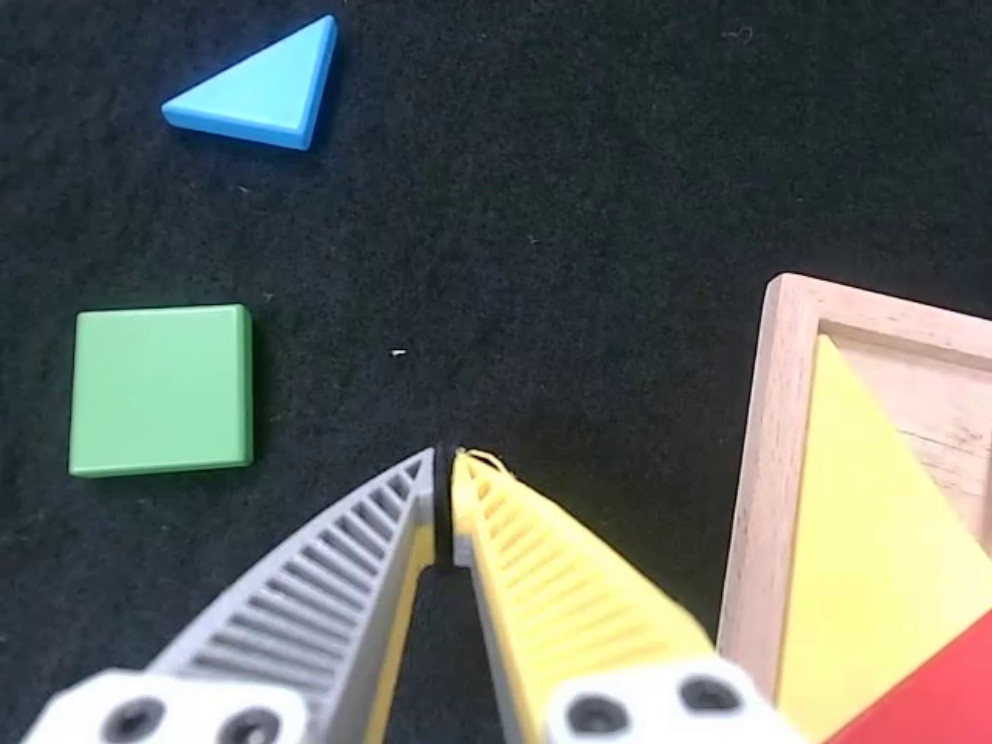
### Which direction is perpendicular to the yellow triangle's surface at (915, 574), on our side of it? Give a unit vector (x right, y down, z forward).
[0.00, -0.25, -0.97]

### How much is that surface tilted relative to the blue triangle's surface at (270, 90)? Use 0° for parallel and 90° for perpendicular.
5°.

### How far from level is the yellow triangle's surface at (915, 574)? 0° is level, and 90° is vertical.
5°.

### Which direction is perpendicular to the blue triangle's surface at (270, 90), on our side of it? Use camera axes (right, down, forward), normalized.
[0.09, -0.26, -0.96]

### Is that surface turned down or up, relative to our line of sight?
Up.

